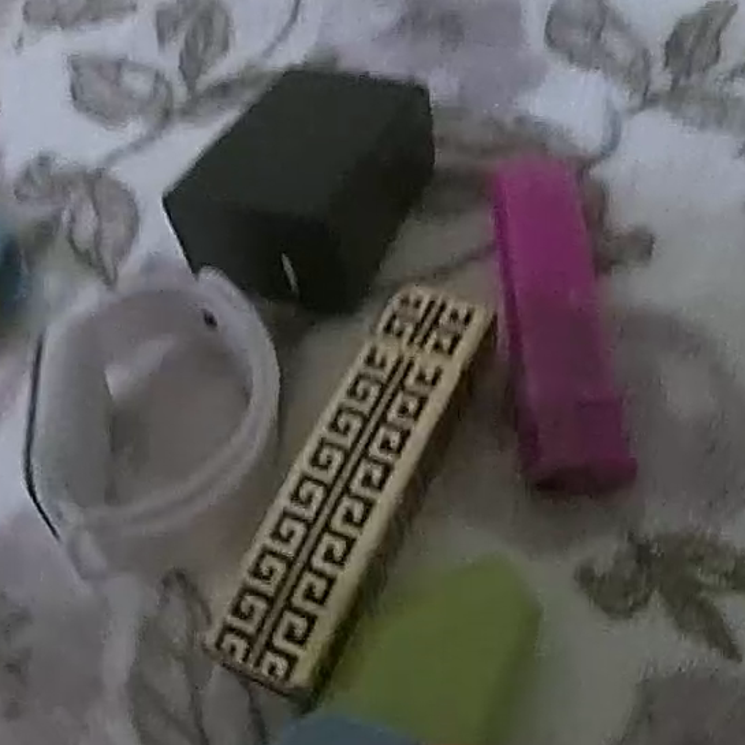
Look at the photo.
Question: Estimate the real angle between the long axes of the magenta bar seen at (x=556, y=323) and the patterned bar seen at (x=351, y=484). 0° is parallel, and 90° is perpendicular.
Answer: 23 degrees.

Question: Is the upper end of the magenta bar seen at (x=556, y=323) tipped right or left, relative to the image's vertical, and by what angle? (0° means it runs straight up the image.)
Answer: Left by 5 degrees.

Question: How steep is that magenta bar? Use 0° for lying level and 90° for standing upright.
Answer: 1 degree.

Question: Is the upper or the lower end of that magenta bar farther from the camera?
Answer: The upper end.

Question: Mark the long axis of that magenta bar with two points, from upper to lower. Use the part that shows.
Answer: (x=537, y=151) and (x=571, y=497)

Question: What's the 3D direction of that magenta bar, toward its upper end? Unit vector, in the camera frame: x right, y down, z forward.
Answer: (0.03, -0.83, 0.55)

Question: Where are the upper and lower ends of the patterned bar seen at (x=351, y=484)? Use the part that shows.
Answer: (x=450, y=287) and (x=256, y=685)

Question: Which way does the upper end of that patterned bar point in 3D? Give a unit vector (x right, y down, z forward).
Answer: (0.42, -0.80, 0.43)

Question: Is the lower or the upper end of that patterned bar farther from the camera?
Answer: The upper end.

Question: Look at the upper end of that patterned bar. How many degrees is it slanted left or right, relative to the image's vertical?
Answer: Right by 26 degrees.

